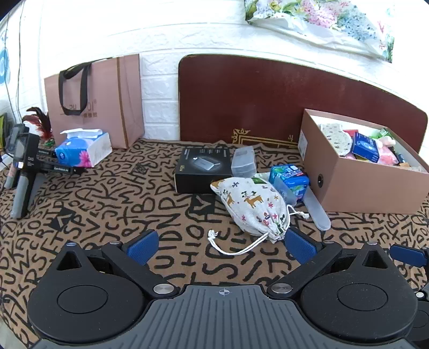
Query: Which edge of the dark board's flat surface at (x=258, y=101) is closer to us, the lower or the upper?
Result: Upper.
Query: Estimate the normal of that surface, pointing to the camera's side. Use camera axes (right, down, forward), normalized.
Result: (-0.17, 0.50, -0.85)
